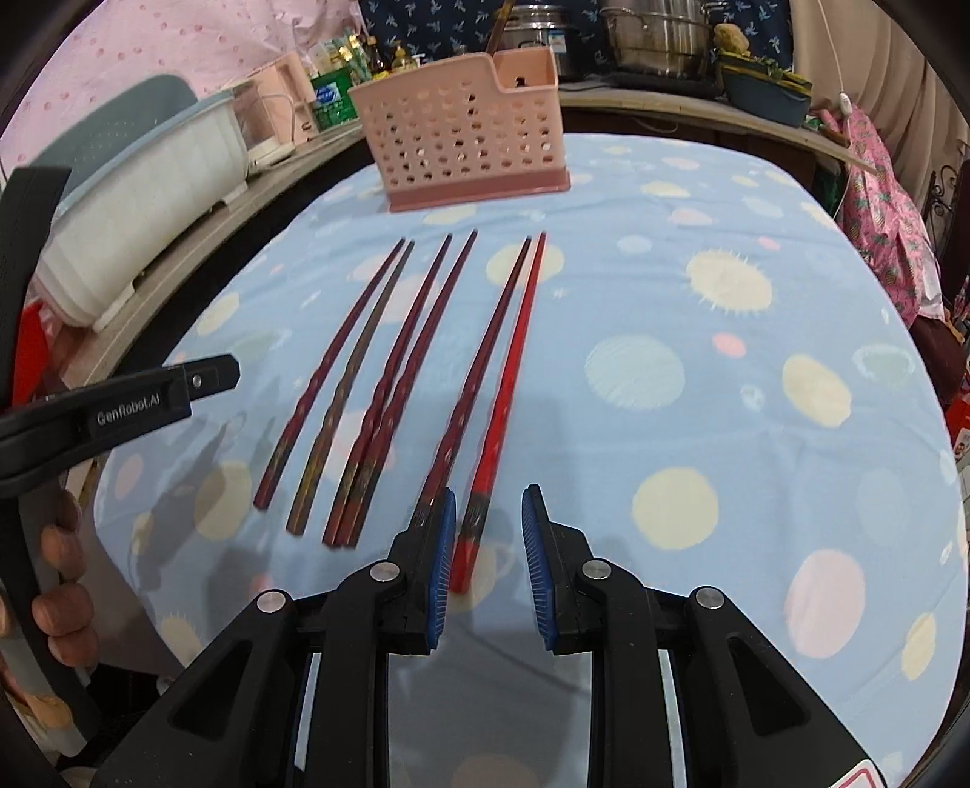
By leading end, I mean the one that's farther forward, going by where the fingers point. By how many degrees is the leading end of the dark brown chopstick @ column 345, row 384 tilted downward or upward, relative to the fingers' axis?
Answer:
Upward by 40 degrees.
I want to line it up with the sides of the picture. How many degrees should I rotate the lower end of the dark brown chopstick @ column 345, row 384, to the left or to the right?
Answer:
Turn it to the right by 22 degrees.
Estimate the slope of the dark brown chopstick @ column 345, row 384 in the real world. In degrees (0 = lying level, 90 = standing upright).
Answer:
1 degree.
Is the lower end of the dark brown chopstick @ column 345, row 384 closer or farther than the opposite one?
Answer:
Closer.
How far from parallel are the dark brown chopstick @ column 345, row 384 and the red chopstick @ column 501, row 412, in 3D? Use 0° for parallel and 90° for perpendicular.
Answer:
6 degrees.
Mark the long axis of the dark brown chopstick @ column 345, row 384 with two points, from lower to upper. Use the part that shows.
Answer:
column 293, row 534 and column 413, row 241
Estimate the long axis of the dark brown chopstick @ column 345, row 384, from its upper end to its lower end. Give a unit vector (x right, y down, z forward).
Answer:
x=-0.12, y=0.79, z=-0.60
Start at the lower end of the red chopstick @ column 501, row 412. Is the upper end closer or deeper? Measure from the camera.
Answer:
Deeper.
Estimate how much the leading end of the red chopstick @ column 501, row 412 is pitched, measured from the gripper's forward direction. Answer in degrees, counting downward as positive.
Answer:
-41
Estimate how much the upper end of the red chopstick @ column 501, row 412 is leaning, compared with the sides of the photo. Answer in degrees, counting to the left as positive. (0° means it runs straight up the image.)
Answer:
-14
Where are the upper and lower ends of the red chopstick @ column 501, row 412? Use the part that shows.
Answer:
column 543, row 232 and column 456, row 592
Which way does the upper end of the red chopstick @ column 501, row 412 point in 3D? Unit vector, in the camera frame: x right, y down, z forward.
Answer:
x=0.22, y=-0.79, z=0.57
